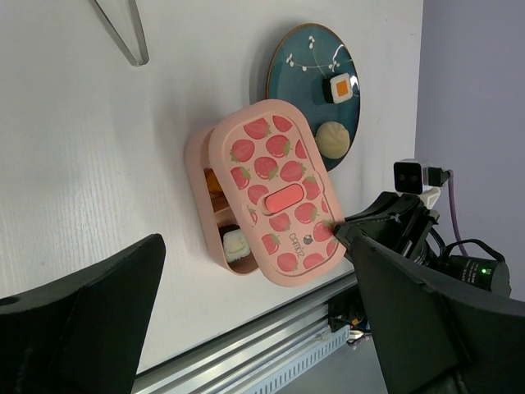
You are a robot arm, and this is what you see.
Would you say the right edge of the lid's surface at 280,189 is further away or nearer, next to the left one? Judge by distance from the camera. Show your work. Normal (right, down, forward): x=0.29, y=0.12, z=-0.95
Result: Further away
